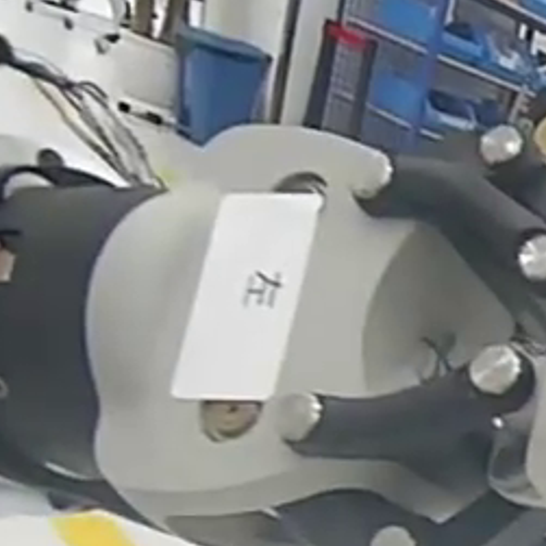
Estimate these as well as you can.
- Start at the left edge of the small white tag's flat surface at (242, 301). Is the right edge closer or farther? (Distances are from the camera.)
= Closer
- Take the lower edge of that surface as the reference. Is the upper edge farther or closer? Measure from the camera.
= Farther
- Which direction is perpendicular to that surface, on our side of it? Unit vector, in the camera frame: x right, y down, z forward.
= [-0.54, -0.49, -0.69]
